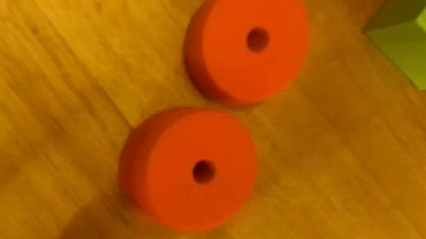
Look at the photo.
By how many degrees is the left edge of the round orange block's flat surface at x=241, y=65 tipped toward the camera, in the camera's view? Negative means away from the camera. 32
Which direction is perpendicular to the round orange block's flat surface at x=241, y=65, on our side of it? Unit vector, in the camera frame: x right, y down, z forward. [0.49, -0.01, -0.87]
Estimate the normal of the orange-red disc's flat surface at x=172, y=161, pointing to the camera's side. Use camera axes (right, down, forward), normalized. [0.49, -0.01, -0.87]
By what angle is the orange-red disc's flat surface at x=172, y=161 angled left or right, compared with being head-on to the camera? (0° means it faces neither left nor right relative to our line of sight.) right by 26 degrees
